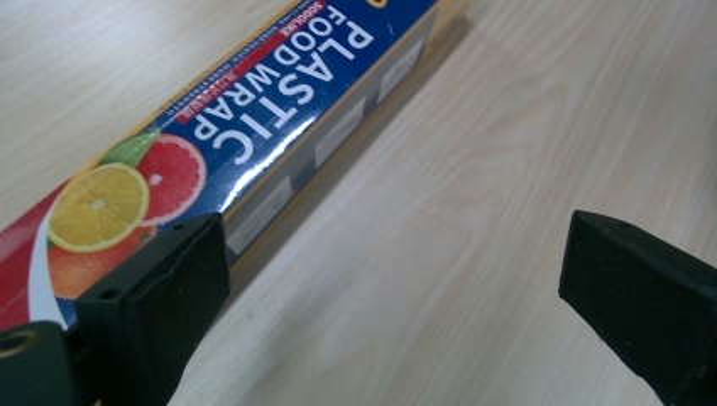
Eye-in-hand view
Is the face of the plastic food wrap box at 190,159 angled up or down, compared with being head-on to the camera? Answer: up
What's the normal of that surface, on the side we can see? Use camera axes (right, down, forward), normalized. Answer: (0.16, -0.35, -0.92)
